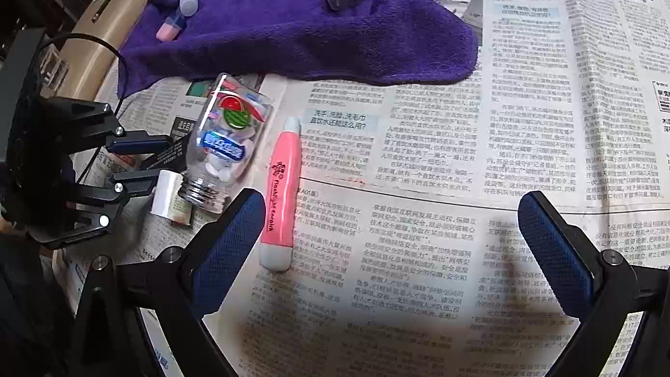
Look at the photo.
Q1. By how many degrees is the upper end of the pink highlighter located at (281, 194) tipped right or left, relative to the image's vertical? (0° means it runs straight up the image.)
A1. Right by 6°

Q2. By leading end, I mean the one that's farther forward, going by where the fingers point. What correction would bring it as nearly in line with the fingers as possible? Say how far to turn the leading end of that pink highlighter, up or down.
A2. Turn it down by 46°

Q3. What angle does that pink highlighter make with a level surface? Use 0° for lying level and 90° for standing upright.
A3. 0°

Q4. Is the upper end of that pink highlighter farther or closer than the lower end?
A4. Farther

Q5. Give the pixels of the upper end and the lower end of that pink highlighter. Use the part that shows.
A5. (292, 116) and (275, 271)

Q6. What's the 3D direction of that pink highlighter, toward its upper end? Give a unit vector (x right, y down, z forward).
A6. x=0.08, y=-0.97, z=0.22

